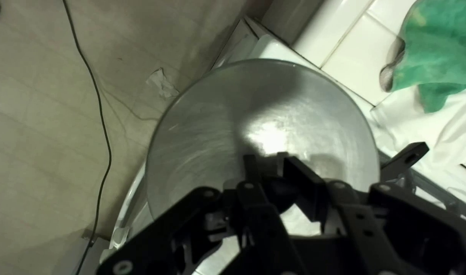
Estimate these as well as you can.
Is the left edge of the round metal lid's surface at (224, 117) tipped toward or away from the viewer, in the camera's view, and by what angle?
3 degrees toward the viewer.

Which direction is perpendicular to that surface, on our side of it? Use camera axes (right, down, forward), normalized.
[0.08, 0.08, -0.99]

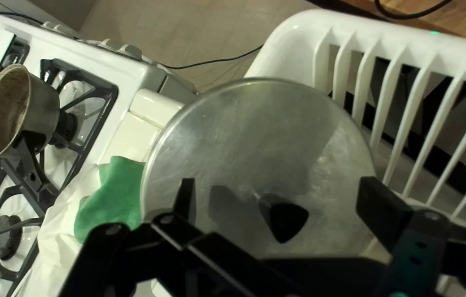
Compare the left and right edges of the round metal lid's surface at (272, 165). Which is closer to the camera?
The left edge.

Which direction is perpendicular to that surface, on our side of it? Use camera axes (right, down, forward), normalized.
[0.24, 0.06, -0.97]

